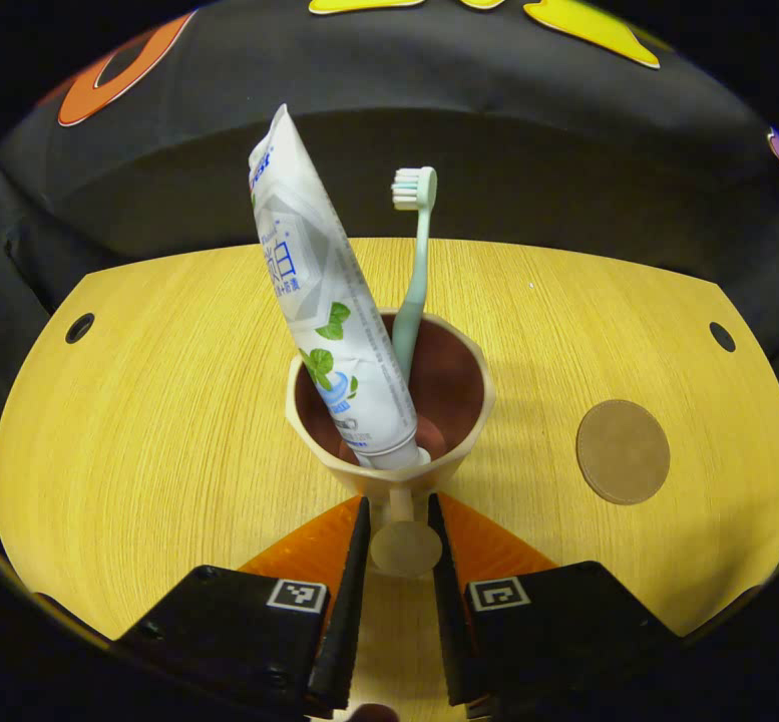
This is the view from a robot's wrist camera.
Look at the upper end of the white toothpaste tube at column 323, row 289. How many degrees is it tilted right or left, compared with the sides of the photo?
left by 20 deg

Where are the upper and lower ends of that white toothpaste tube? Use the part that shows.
column 268, row 108 and column 398, row 472

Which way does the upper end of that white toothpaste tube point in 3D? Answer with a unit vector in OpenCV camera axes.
[-0.29, -0.91, -0.28]

